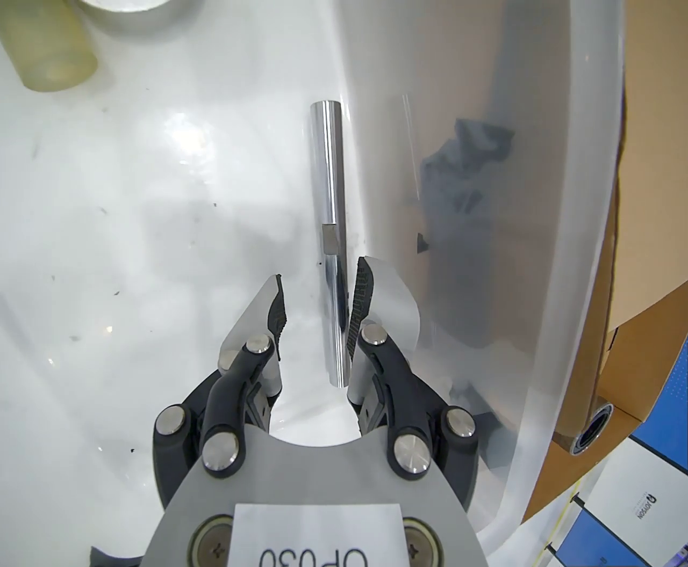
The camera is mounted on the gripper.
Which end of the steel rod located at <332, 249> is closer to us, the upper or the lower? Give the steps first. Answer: Ends: upper <325, 100>; lower <336, 387>
Axis, lower to upper (right, down, forward): [-0.02, -0.93, -0.36]
Result: Upper.
